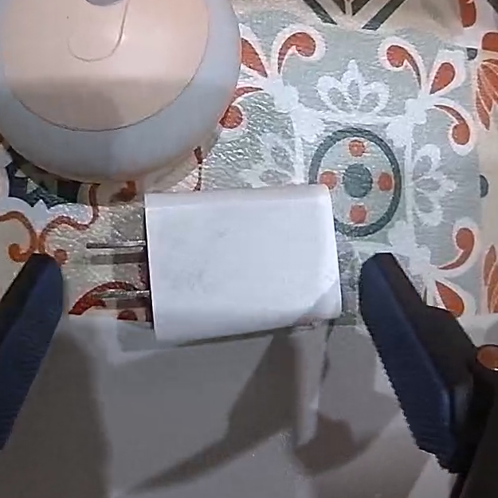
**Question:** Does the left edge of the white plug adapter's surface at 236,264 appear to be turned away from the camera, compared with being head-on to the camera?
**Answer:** No

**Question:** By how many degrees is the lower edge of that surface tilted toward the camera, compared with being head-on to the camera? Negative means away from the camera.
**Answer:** -2

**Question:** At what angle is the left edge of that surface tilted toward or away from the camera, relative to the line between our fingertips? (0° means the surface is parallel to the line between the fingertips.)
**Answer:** 6 degrees toward

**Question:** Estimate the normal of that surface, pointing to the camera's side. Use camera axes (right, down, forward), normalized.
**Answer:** (0.20, 0.01, -0.98)

